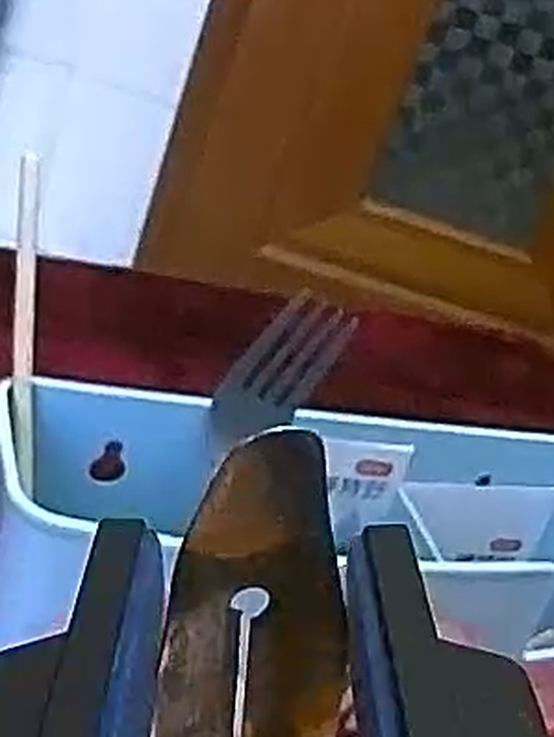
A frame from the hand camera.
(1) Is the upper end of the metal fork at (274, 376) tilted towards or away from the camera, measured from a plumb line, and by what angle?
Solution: 11° away.
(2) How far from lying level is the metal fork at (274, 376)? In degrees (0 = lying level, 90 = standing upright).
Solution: 65°.
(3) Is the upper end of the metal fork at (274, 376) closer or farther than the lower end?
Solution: Closer.
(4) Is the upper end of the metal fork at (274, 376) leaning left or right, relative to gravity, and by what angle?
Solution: 23° right.
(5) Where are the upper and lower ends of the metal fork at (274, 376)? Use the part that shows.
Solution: (344, 305) and (204, 446)
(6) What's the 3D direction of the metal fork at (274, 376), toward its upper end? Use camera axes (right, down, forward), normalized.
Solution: x=0.68, y=-0.68, z=-0.27
